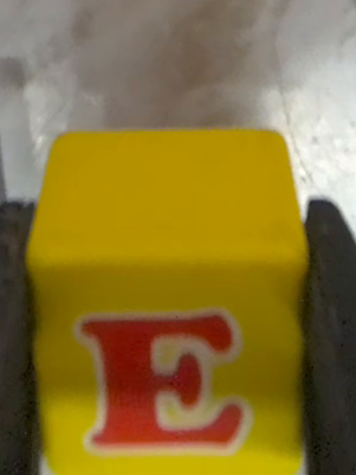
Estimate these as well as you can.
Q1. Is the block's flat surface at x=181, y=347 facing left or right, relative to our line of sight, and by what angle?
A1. Left by 1 deg.

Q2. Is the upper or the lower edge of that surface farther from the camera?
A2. Lower.

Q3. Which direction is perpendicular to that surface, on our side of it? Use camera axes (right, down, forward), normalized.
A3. (-0.02, 0.63, -0.77)

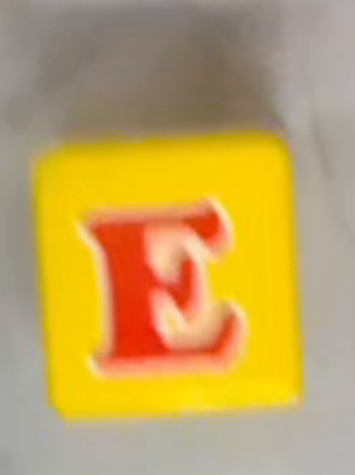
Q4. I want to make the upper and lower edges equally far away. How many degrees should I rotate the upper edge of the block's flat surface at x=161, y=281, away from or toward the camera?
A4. Turn it away from the camera by 9 deg.

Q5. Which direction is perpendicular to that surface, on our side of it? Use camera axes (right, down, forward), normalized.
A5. (-0.07, 0.13, -0.99)

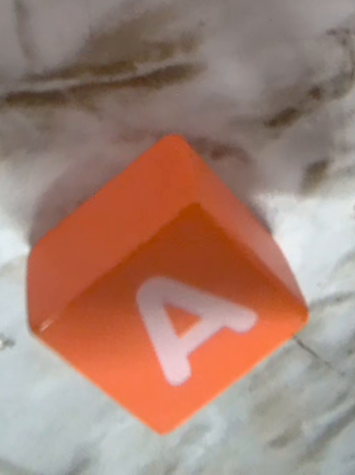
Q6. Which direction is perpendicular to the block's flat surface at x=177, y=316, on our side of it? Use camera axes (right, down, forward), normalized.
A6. (0.20, 0.65, -0.74)

